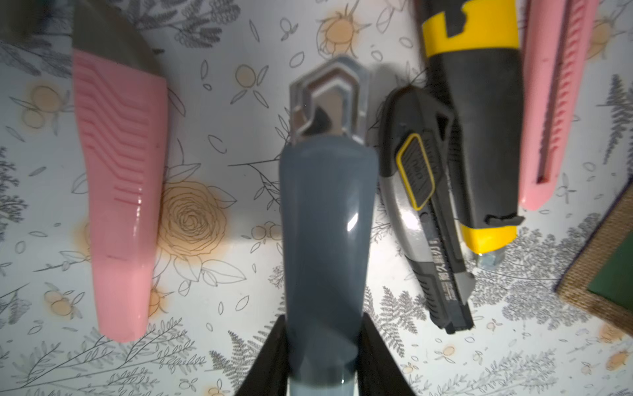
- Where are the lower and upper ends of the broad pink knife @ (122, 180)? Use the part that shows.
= (125, 343) and (119, 6)
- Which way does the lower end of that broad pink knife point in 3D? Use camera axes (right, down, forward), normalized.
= x=-0.22, y=0.93, z=0.28
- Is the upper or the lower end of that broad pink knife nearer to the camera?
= upper
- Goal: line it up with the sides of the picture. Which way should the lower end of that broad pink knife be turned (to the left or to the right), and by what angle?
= turn it 1 deg left
